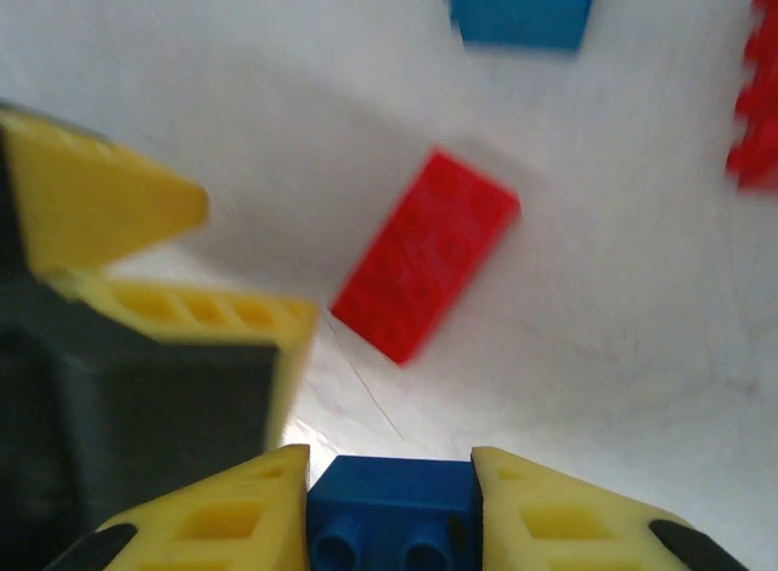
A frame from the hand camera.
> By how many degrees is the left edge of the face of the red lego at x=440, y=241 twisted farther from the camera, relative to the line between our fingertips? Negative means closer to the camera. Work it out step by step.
Normal (right, down, forward): x=-0.27, y=-0.05, z=-0.96
Line between the fingertips: x=1.00, y=-0.01, z=0.00
Result: 16
